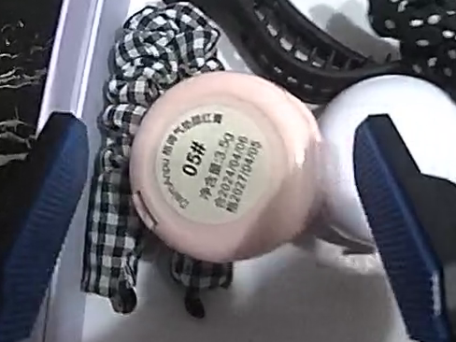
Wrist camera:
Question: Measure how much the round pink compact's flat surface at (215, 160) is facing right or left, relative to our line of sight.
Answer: Left by 16°.

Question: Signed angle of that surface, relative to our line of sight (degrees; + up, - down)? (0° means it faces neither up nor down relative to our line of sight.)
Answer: 1

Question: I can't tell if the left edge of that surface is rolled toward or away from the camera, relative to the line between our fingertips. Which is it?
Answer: Away from the camera.

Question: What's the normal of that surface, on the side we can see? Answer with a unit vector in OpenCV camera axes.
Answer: [-0.26, 0.00, -0.97]

